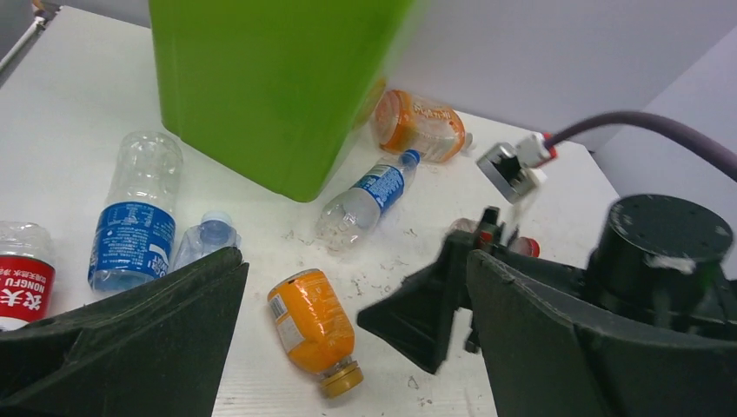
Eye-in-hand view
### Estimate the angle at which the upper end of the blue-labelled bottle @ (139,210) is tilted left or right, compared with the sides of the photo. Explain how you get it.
Ends: upper (154,131); lower (124,292)
Result: right by 11°

